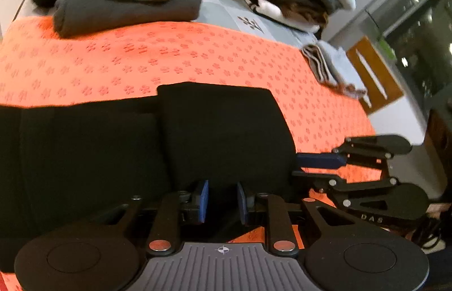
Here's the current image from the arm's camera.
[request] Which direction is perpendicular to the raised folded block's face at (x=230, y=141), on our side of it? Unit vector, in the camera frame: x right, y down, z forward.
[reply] [0.48, -0.42, -0.77]
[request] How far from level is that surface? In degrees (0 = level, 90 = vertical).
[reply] 1°
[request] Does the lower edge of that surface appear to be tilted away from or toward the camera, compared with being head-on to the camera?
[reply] Toward the camera
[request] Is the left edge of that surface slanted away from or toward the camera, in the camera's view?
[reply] Toward the camera
